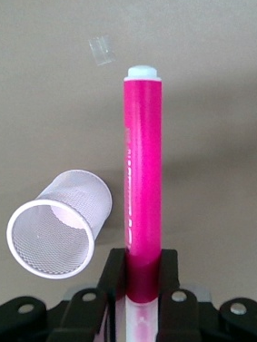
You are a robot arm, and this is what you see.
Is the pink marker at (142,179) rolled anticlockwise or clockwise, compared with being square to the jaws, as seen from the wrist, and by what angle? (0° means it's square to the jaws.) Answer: Clockwise by 2°.
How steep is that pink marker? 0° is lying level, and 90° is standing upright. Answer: 8°.
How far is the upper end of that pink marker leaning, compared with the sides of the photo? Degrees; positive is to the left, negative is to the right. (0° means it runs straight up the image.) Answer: 0
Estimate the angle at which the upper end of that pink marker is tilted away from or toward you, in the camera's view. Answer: Toward by 19°.
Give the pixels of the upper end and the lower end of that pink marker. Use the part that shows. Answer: (143,65) and (141,302)
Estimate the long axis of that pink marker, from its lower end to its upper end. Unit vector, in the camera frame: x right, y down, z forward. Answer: x=0.00, y=-0.96, z=-0.27
